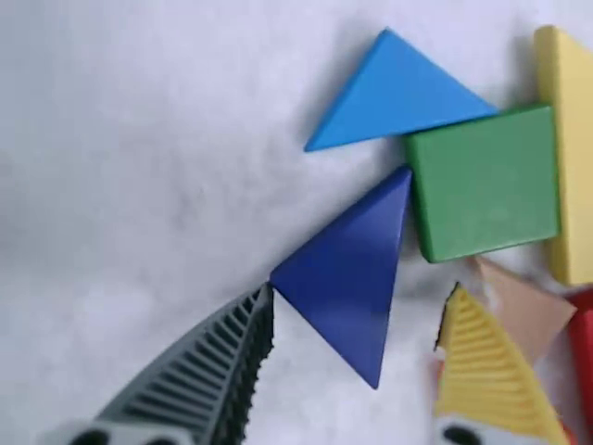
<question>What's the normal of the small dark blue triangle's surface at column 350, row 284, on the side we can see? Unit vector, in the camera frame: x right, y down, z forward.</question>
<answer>[-0.05, 0.26, -0.96]</answer>
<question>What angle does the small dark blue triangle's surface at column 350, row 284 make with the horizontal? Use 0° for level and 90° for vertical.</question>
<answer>3°</answer>
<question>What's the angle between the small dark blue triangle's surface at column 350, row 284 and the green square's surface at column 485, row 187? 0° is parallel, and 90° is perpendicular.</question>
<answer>4°</answer>
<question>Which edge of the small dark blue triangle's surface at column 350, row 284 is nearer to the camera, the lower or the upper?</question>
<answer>the upper edge</answer>
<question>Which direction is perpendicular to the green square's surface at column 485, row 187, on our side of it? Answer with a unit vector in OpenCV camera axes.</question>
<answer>[0.01, 0.25, -0.97]</answer>
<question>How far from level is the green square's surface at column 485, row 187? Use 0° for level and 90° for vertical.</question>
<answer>1°</answer>
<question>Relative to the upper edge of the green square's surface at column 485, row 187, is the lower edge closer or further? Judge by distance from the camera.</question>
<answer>further</answer>
